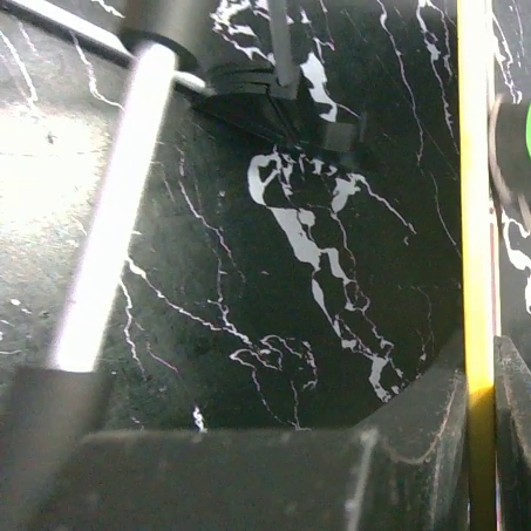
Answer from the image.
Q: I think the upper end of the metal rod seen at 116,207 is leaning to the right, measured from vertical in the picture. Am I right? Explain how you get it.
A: Ends: upper 162,45; lower 70,372
Result: yes
